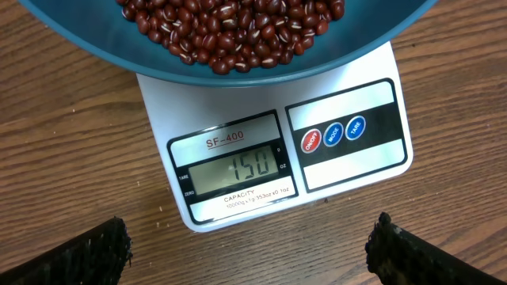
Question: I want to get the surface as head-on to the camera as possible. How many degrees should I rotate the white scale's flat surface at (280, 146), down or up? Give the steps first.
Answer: Normal (right, down, forward): (0.06, 0.12, -0.99)
Result: turn it 8° up

